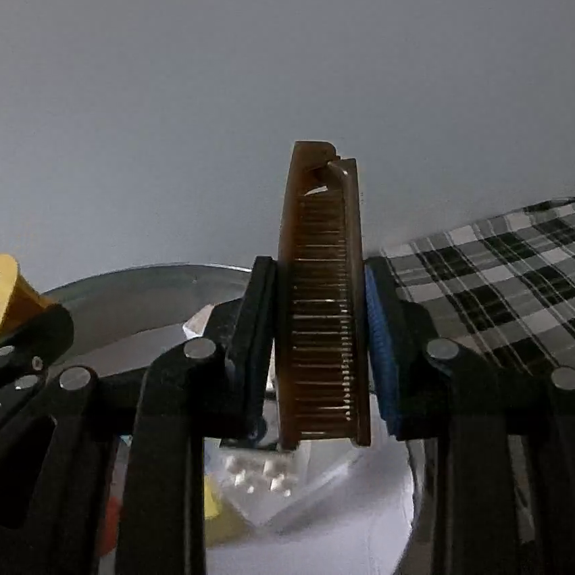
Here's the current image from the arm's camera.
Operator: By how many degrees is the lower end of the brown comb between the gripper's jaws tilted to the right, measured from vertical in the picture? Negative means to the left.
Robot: 1
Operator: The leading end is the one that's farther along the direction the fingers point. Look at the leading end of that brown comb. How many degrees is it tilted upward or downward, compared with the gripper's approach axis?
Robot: 38 deg up
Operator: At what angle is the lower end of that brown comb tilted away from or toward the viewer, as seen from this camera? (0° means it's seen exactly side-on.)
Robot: 22 deg toward
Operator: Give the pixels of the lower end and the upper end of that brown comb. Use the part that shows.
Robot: x=324, y=448 and x=319, y=140
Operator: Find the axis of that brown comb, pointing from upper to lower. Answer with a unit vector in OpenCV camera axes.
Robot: [-0.02, 0.94, -0.35]
